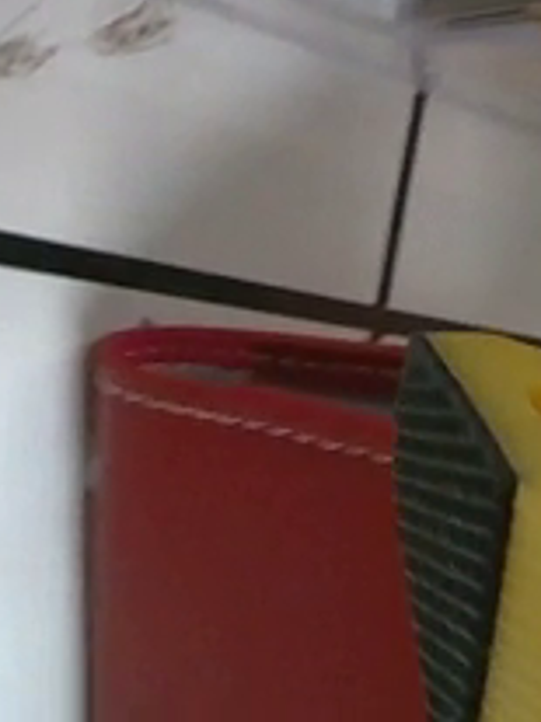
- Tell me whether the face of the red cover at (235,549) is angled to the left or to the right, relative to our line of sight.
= Left.
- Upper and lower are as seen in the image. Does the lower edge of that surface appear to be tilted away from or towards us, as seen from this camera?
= Away.
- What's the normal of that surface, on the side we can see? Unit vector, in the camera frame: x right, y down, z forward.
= (-0.58, 0.26, -0.77)
